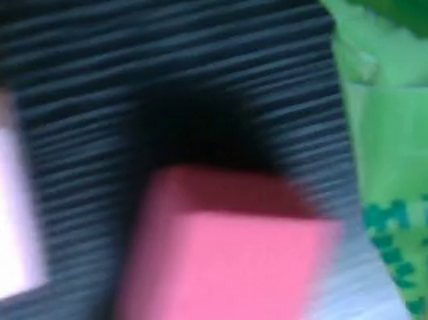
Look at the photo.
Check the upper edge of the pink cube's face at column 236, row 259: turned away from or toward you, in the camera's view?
Toward
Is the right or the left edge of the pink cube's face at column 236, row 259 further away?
Right
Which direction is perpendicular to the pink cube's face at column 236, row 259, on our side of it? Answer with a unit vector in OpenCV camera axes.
x=0.21, y=0.41, z=-0.89
